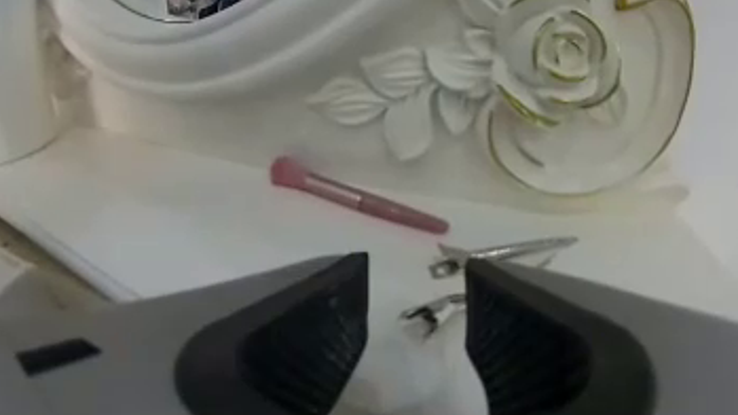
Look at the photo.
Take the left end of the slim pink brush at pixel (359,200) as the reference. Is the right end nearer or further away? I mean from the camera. Nearer
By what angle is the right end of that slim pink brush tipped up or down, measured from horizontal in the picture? Down by 20°
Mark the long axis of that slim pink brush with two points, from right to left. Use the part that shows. (447,230) and (270,167)
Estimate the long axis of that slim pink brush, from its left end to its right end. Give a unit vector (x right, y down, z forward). (0.88, 0.31, -0.37)
